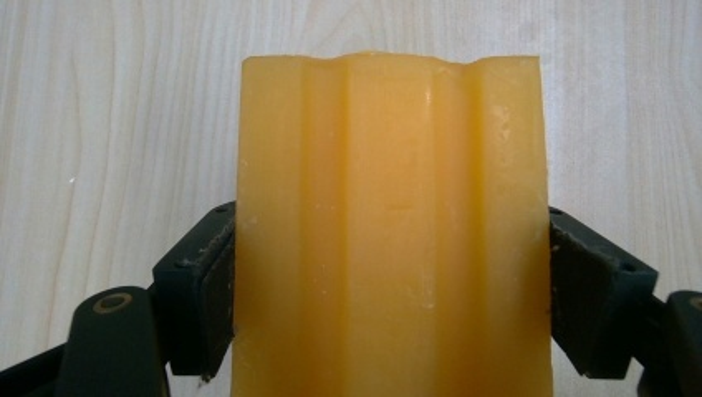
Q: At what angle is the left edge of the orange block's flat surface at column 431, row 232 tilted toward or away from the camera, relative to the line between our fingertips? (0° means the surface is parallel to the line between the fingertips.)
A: 4° toward
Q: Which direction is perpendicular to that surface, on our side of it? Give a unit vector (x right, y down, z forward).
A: (0.07, -0.04, -1.00)
